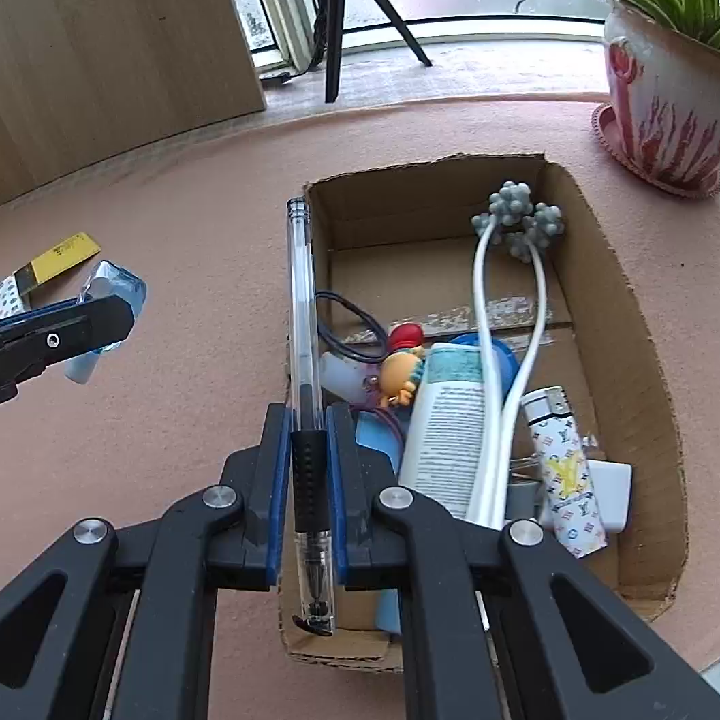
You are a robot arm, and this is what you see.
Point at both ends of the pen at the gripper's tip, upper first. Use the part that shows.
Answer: [298, 197] and [317, 636]
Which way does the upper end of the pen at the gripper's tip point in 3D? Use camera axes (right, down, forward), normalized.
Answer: x=-0.08, y=-0.96, z=0.28
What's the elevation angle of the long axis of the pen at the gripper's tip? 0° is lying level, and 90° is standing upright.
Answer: 11 degrees
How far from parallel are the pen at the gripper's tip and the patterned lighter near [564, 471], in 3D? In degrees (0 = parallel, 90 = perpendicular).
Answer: 12 degrees
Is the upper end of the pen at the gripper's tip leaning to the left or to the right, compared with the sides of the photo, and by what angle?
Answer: Left by 2 degrees
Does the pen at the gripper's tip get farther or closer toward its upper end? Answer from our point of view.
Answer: Farther
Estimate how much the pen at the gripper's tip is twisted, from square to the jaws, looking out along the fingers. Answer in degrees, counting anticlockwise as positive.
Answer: 3
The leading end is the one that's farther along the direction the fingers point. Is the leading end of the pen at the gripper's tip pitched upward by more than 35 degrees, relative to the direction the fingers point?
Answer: Yes
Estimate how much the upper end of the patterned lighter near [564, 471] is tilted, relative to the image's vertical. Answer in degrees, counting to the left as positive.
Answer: 15
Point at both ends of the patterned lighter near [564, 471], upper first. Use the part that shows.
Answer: [538, 388] and [584, 555]
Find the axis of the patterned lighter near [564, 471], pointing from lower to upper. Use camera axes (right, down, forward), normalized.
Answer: x=-0.17, y=-0.88, z=0.45
